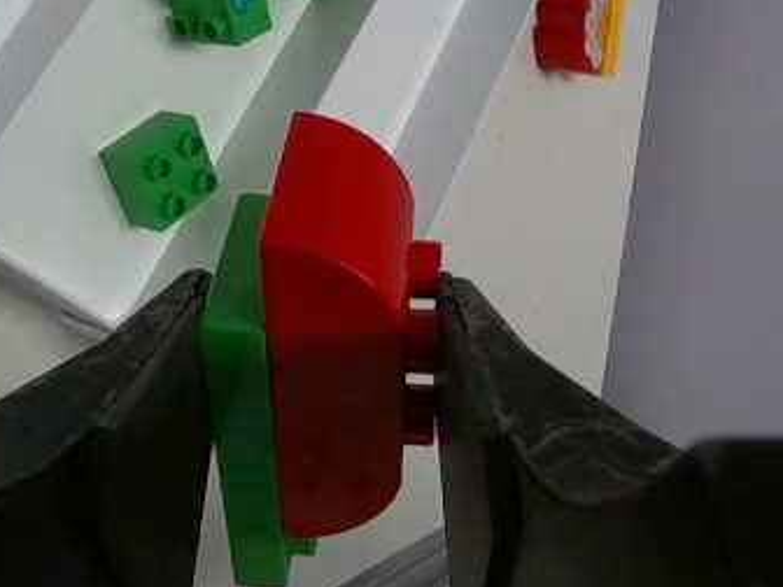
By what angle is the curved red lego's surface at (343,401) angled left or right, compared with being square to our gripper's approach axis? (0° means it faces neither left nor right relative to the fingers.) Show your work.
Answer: Normal (right, down, forward): x=-0.01, y=0.68, z=-0.74
Fingers: x=-0.01, y=-0.84, z=0.55
Result: 2° left
